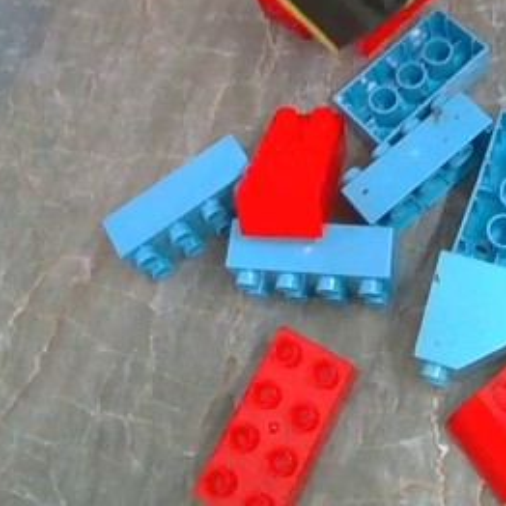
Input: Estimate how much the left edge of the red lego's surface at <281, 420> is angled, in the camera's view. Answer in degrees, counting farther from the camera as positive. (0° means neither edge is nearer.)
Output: 13
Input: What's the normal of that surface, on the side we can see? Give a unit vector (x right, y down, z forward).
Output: [-0.25, -0.29, -0.92]
